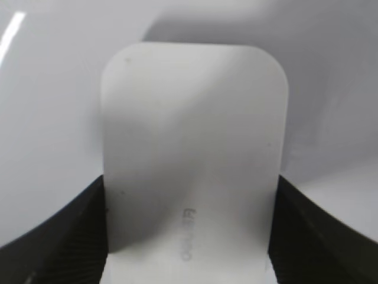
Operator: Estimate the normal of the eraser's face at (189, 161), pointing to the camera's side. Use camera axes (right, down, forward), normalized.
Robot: [-0.06, 0.25, -0.97]
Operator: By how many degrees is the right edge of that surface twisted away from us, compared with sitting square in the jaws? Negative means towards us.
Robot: -5
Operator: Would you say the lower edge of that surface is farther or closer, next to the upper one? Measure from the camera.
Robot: Farther.
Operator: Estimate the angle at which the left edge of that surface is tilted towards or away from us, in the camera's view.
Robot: Away from us by 3°.
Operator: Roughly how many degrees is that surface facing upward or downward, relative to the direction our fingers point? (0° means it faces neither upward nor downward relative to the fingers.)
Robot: Upward by 12°.
